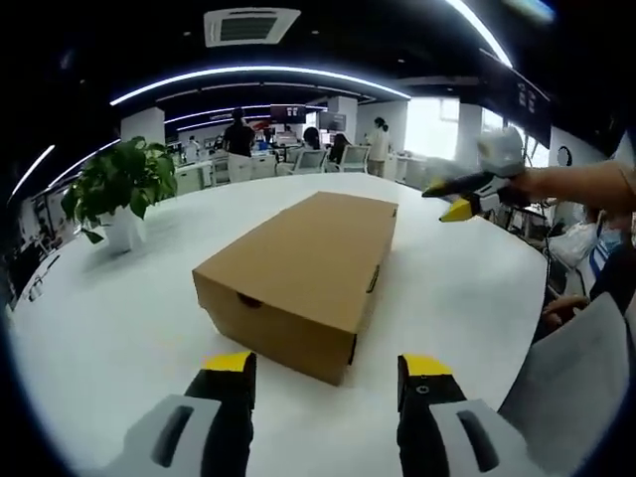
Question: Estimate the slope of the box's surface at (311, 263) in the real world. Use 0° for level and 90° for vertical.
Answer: 1°

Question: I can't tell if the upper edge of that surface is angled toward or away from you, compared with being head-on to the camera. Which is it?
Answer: Away

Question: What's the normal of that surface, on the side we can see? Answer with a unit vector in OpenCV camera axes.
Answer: [0.01, -0.89, -0.45]

